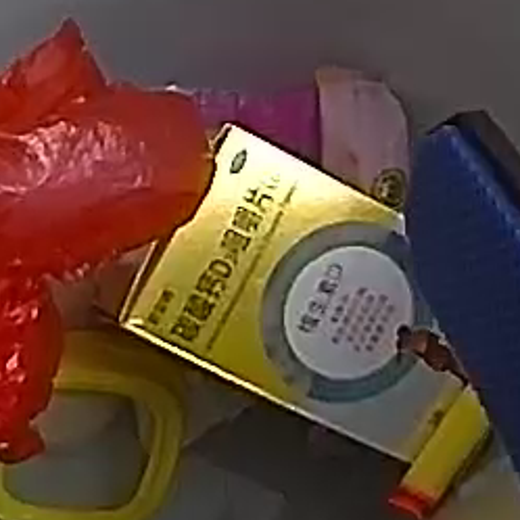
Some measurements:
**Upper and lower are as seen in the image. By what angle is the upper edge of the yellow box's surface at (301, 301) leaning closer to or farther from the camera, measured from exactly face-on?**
3° closer.

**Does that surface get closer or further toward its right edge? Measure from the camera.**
Further.

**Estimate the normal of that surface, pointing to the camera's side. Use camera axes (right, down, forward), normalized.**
[0.25, 0.01, -0.97]

